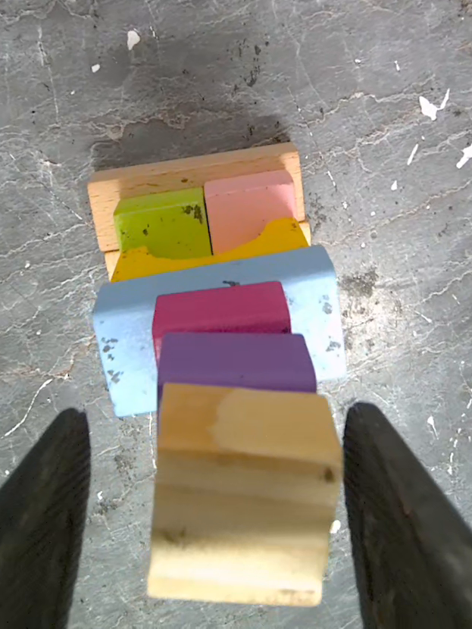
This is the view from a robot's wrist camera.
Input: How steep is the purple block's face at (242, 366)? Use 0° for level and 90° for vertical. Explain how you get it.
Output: Normal (right, down, forward): x=-0.02, y=-0.80, z=-0.60
Up: x=0.06, y=0.51, z=-0.86
Result: 84°
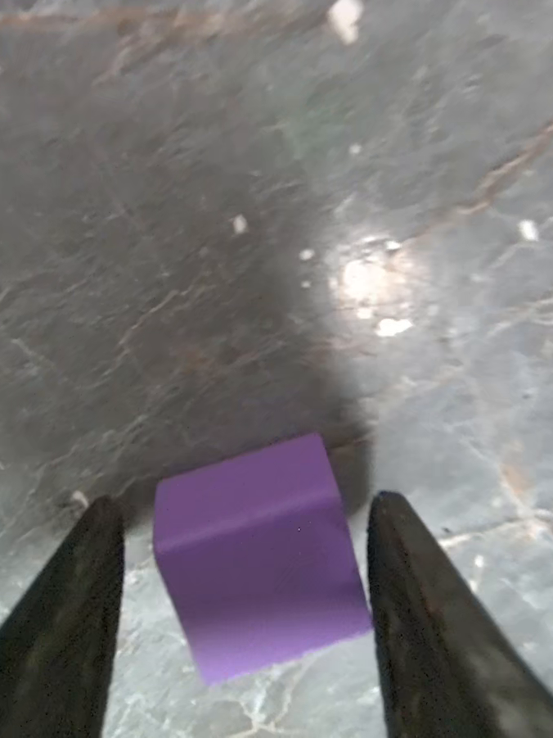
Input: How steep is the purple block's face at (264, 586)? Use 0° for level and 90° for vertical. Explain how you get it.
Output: Normal (right, down, forward): x=0.10, y=0.45, z=-0.89
Up: x=0.15, y=0.51, z=-0.85
Result: 5°
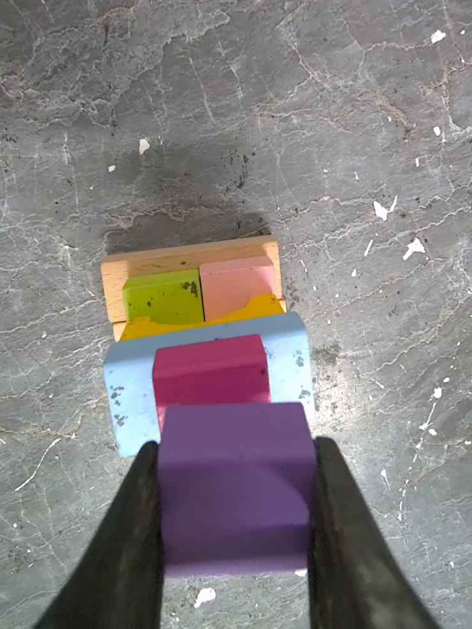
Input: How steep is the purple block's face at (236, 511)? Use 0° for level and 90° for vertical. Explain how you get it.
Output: Normal (right, down, forward): x=0.01, y=0.27, z=-0.96
Up: x=0.09, y=0.35, z=-0.93
Result: 6°
